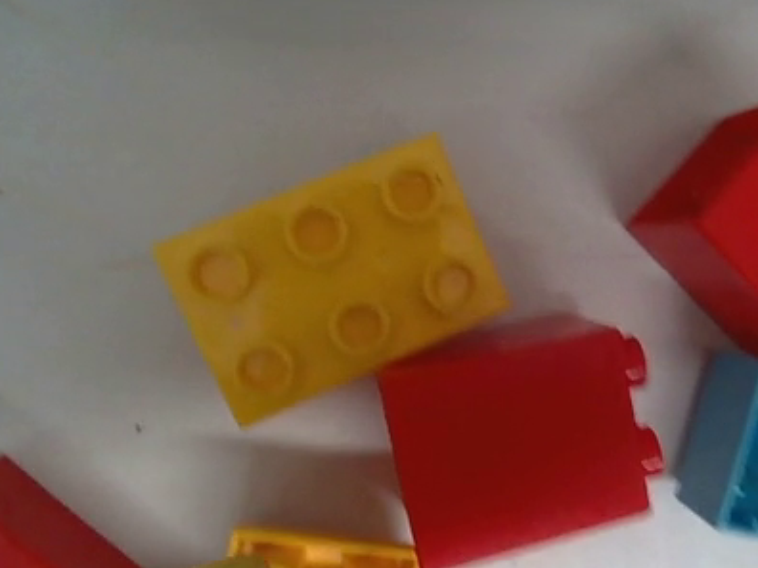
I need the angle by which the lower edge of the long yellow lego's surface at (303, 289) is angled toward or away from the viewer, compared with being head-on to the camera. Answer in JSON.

{"direction": "away", "degrees": 2}

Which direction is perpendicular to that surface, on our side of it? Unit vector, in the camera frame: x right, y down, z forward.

x=0.02, y=0.03, z=-1.00

